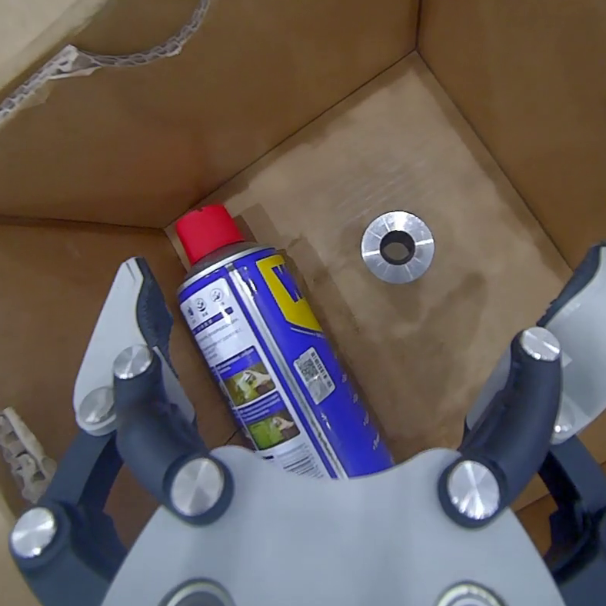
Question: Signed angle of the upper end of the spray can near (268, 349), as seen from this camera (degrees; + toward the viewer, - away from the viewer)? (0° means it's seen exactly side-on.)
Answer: 0

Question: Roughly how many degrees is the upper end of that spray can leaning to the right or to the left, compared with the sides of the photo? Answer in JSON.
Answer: {"direction": "left", "degrees": 29}

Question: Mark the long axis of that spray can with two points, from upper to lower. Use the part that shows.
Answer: (193, 211) and (352, 499)

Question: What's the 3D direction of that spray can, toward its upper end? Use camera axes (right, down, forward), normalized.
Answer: x=-0.50, y=-0.86, z=0.05

